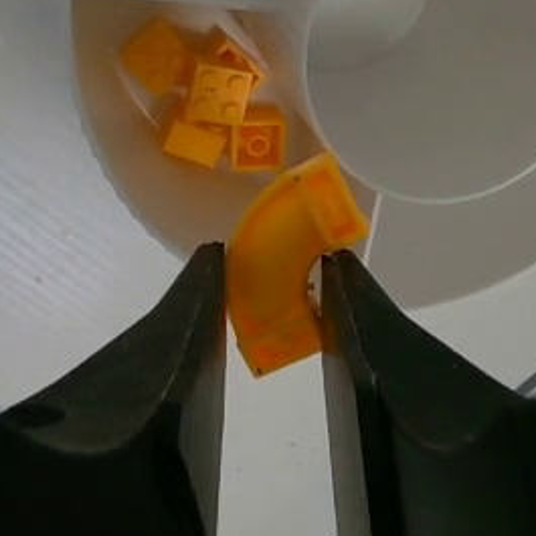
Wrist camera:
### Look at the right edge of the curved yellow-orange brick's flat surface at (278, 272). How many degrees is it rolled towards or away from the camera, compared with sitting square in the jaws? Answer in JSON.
{"direction": "towards", "degrees": 6}

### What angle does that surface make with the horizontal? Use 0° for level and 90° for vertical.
24°

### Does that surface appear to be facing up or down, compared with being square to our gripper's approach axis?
up

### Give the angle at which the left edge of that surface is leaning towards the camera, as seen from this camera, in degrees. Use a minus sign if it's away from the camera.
-7

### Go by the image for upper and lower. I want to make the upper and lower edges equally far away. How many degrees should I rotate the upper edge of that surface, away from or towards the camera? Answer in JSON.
{"turn": "away", "degrees": 15}

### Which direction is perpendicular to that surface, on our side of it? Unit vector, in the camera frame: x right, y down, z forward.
[-0.12, 0.25, -0.96]

